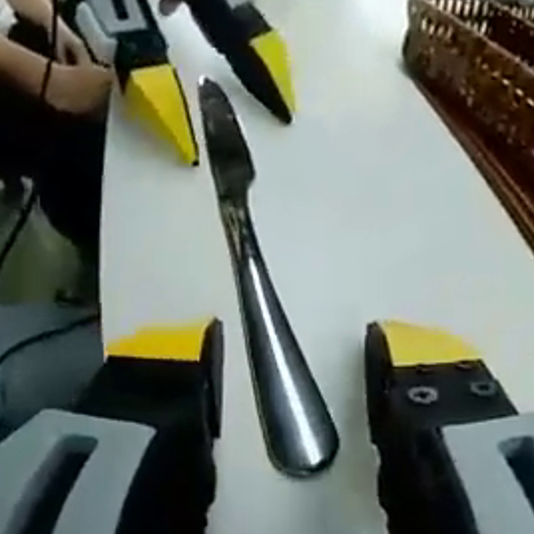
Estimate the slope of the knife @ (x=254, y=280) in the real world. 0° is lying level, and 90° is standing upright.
0 deg
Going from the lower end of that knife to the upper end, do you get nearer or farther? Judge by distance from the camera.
farther
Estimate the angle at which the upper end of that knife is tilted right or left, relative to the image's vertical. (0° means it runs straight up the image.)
13 deg left
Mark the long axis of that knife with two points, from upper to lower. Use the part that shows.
(x=213, y=77) and (x=304, y=477)
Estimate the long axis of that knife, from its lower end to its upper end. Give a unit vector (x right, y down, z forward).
(-0.19, -0.78, 0.59)
